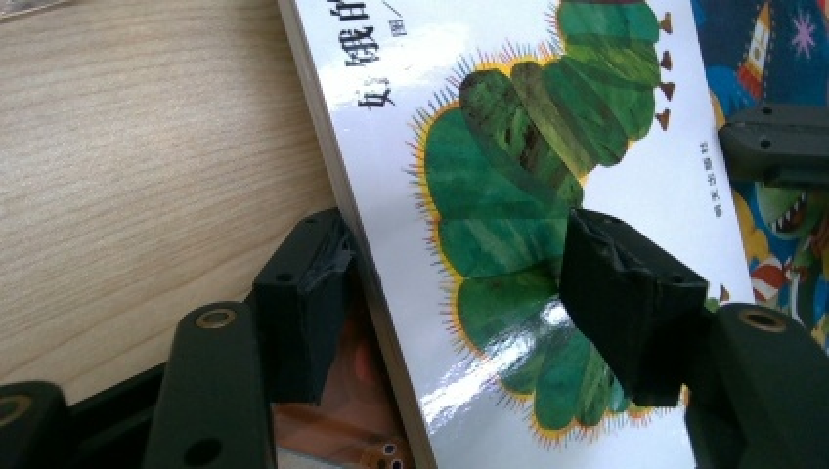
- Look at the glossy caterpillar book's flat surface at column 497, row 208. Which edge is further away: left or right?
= the right edge
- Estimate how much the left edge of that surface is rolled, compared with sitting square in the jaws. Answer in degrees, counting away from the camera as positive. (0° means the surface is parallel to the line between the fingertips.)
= -24
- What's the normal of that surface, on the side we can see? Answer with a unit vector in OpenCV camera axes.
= (0.41, -0.06, -0.91)
